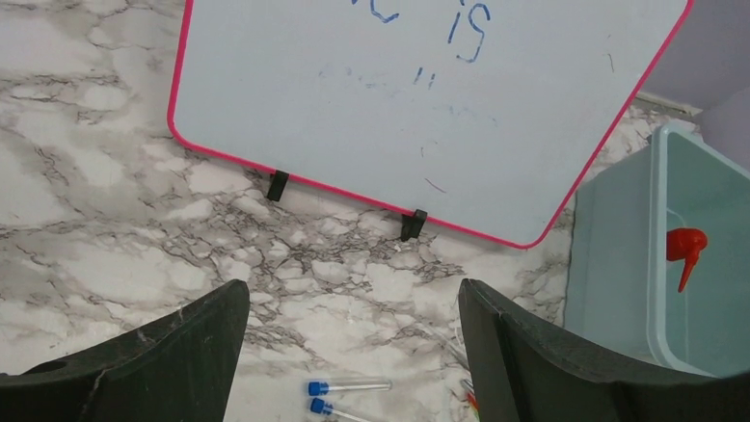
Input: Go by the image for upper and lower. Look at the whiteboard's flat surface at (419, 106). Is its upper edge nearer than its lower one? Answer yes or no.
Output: Yes
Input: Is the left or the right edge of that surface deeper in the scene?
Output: The right edge
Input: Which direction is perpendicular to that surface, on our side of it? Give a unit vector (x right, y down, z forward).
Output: (0.12, 0.44, -0.89)
